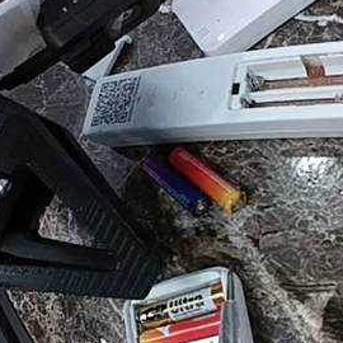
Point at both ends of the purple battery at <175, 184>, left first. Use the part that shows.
<144, 158> and <206, 210>
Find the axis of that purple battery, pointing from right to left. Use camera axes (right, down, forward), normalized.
x=-0.60, y=-0.50, z=0.62
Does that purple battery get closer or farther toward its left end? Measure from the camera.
farther
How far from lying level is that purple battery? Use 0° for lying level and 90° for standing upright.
1 degree
